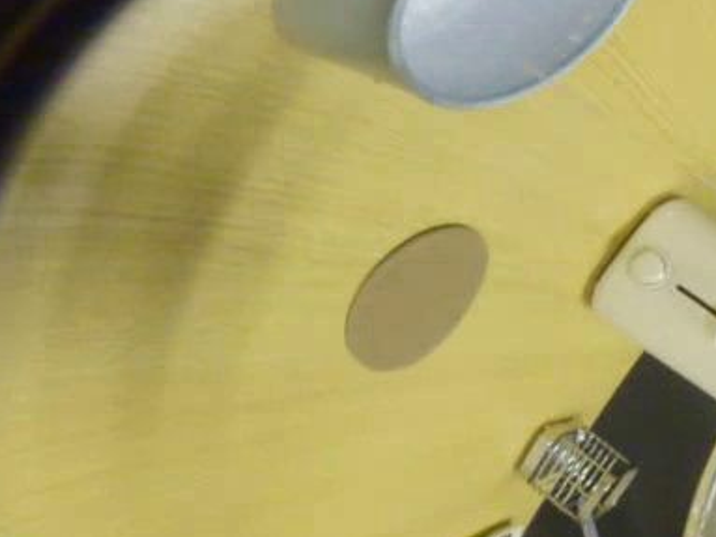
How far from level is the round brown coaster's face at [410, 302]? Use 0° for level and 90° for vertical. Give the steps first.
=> Normal (right, down, forward): [0.53, 0.47, -0.70]
Up: [0.54, 0.48, -0.69]
Result: 1 degree.
